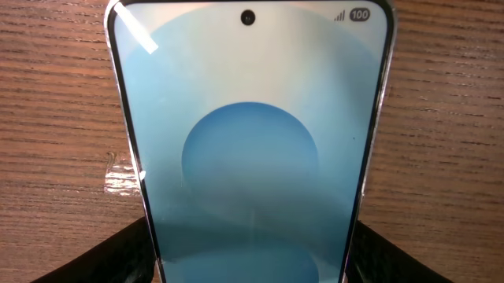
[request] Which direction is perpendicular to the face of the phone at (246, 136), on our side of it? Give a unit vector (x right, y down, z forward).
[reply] x=-0.01, y=0.38, z=-0.92
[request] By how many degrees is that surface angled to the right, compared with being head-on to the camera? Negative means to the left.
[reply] -2
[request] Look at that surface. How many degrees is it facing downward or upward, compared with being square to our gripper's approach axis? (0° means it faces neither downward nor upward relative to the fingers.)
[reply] 3 degrees upward
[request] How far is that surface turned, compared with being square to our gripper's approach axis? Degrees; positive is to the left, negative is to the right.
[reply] 0
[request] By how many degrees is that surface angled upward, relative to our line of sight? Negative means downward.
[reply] -21
